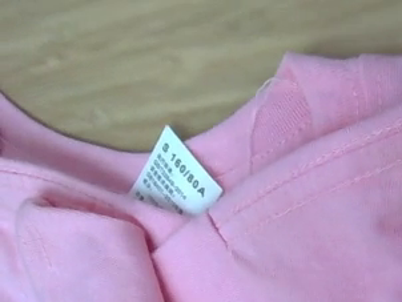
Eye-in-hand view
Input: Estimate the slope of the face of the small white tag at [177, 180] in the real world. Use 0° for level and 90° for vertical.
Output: 1 degree
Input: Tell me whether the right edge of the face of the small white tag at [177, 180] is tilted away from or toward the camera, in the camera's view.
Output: toward
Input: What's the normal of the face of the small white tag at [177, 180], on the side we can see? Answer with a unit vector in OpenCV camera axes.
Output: x=-0.72, y=0.00, z=-0.69
